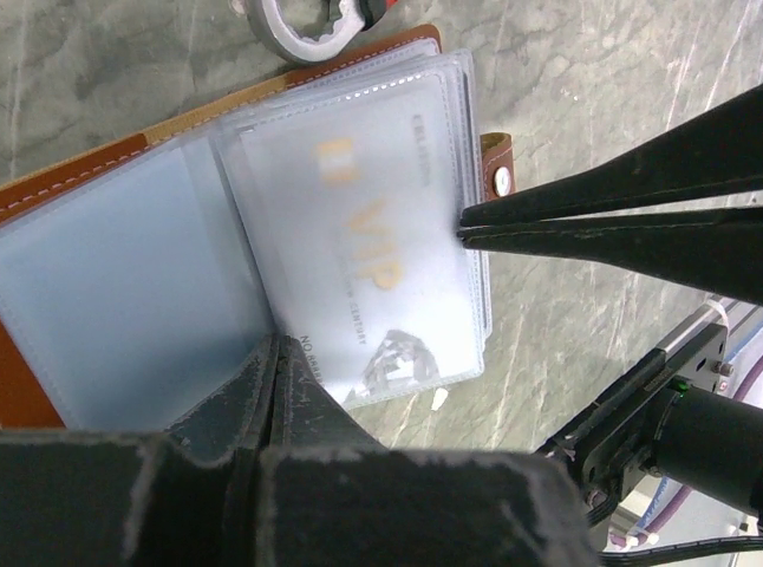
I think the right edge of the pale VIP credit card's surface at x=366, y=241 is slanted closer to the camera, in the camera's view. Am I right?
no

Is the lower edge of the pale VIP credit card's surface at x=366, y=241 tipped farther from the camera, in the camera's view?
yes

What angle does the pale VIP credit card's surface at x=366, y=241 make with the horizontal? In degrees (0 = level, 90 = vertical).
31°

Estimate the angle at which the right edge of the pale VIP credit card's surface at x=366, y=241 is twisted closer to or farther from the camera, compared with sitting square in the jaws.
4° farther from the camera

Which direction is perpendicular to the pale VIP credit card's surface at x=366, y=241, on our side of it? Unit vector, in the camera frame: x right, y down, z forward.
[0.21, 0.39, -0.90]

